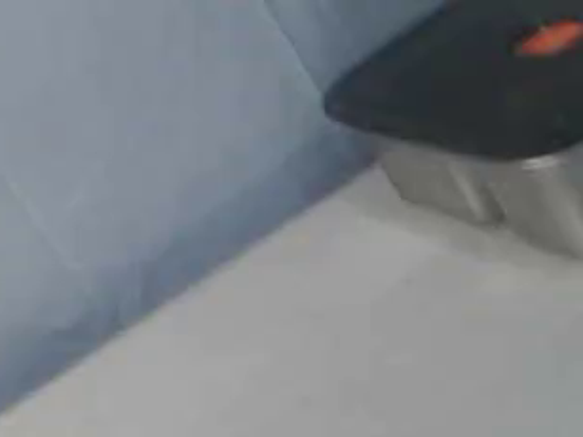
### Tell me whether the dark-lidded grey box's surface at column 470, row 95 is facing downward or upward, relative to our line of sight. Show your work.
Normal (right, down, forward): (-0.46, -0.79, -0.40)
Result: Upward

